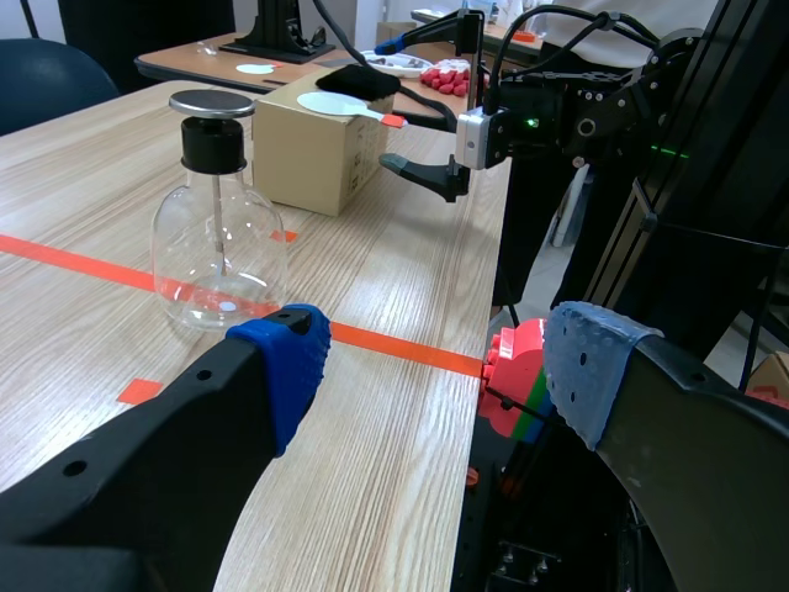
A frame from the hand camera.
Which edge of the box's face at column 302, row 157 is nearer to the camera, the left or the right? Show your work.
Normal (right, down, forward): [-0.24, 0.55, -0.80]
Result: right
